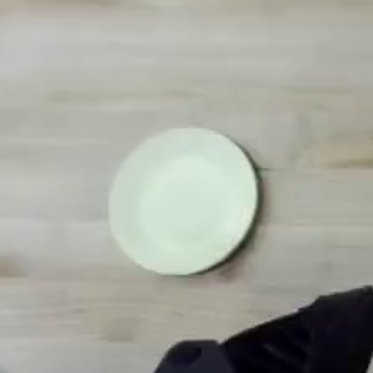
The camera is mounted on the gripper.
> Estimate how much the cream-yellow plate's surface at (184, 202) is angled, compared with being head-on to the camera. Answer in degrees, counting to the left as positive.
33
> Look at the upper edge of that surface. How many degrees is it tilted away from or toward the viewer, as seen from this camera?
16 degrees away from the viewer.
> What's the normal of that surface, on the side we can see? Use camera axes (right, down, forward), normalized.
(-0.53, -0.25, -0.81)
